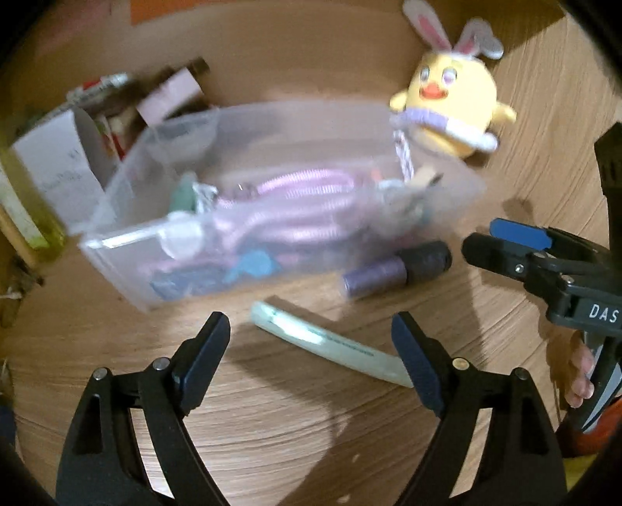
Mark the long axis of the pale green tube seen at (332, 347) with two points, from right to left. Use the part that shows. (416, 377) and (251, 308)
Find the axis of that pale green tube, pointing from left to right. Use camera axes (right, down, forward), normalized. (0.90, 0.35, -0.24)
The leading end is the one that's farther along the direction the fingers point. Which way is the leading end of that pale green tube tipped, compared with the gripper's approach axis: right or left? left
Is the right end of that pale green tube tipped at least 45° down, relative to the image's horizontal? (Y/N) N
